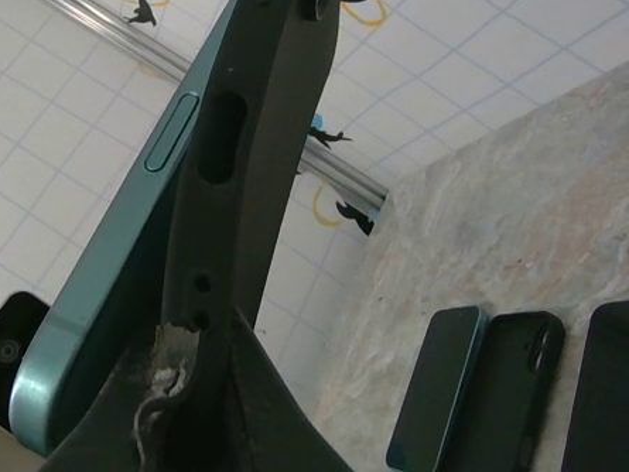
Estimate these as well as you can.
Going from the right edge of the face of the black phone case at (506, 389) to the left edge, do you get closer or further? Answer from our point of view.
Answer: further
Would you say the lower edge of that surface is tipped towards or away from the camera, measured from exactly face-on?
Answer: towards the camera
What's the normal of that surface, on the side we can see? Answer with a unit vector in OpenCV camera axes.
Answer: [-0.82, -0.51, -0.25]
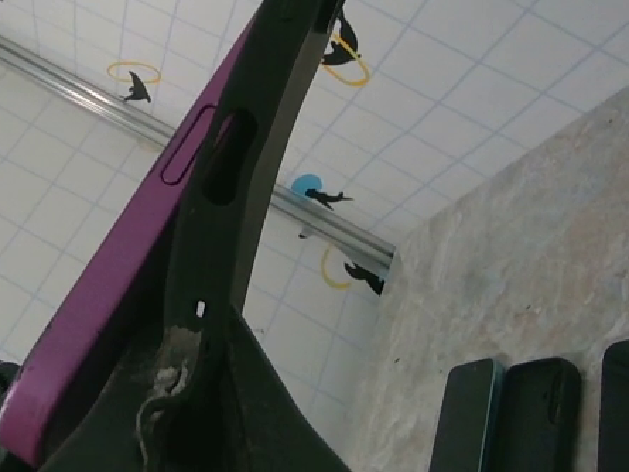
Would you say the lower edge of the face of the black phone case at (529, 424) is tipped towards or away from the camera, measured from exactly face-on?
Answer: towards the camera
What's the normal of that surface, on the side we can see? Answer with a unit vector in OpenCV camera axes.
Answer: [-0.88, -0.44, -0.17]
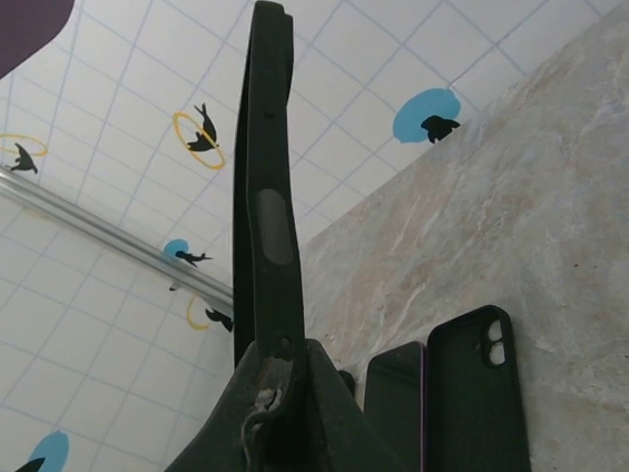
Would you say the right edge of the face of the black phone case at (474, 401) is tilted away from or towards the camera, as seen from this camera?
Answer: towards the camera
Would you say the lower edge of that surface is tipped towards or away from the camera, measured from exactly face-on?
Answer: towards the camera
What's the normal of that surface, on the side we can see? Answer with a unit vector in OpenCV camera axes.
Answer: [-0.79, -0.49, -0.37]
